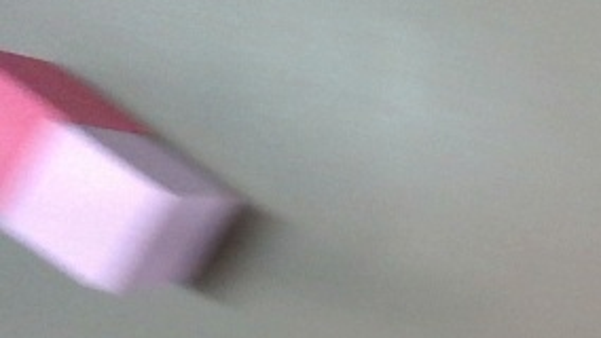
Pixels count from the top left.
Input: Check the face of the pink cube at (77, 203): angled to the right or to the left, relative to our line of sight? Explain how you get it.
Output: Normal (right, down, forward): (-0.42, -0.07, -0.90)
Result: left
